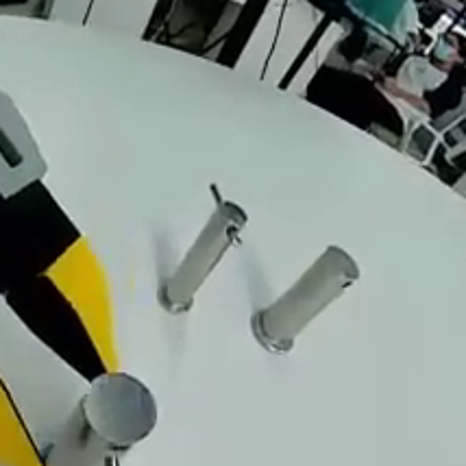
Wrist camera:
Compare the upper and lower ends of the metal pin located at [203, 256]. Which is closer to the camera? The upper end.
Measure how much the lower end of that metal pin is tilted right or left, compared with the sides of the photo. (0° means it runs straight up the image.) 35 deg left.
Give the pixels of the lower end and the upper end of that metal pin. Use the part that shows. [166, 309] and [240, 203]
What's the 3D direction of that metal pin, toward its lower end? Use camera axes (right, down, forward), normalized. x=-0.49, y=0.67, z=0.56
